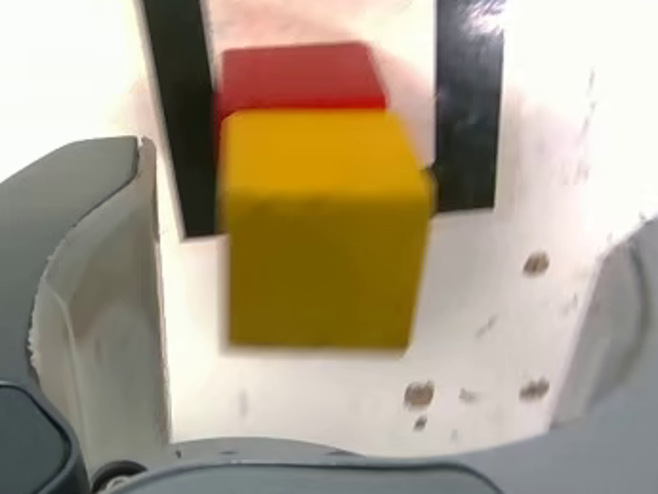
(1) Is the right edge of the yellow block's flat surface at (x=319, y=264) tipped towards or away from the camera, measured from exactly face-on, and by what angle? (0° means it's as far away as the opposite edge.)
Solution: Away from the camera by 3 degrees
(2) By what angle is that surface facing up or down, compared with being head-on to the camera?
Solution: Down by 35 degrees
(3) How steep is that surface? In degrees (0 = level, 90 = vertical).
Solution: 3 degrees
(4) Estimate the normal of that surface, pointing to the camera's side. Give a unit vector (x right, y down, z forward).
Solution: [0.06, 0.55, -0.83]
